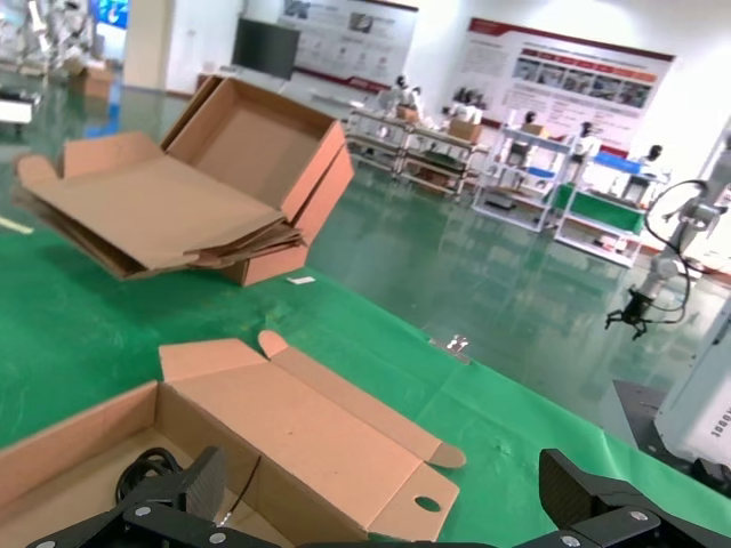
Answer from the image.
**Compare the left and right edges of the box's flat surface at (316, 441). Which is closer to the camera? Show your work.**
Normal (right, down, forward): (0.39, -0.91, -0.11)
Result: Left.

